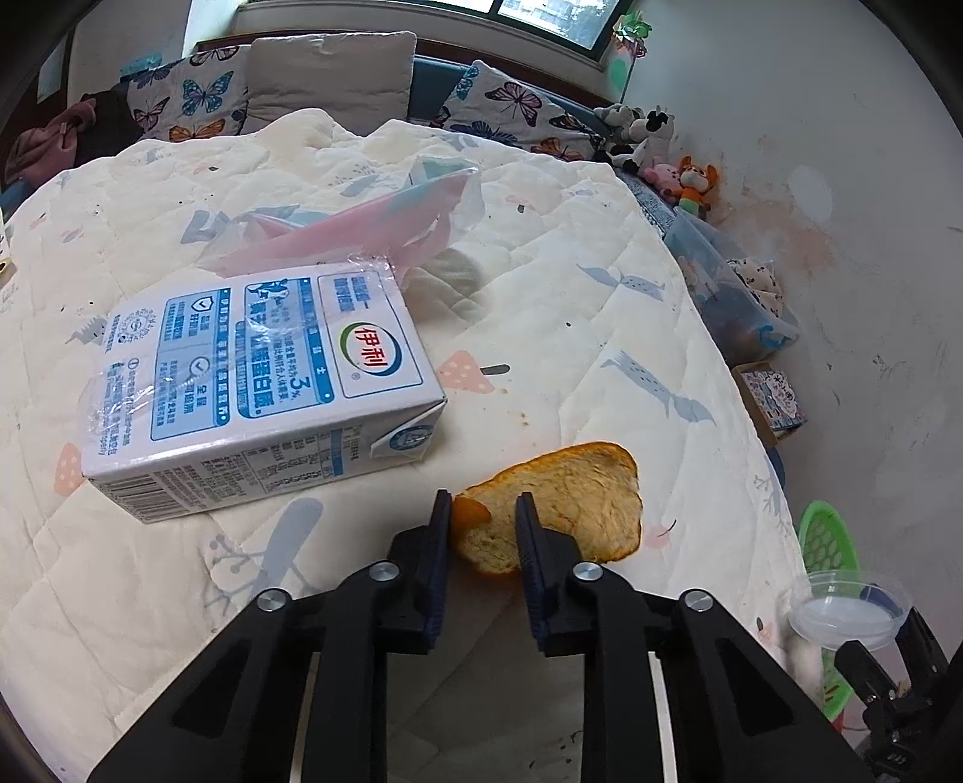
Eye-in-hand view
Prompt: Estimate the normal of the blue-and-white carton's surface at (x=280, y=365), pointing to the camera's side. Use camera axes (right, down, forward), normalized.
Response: x=0.31, y=-0.56, z=-0.77

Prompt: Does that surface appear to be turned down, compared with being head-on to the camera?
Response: no

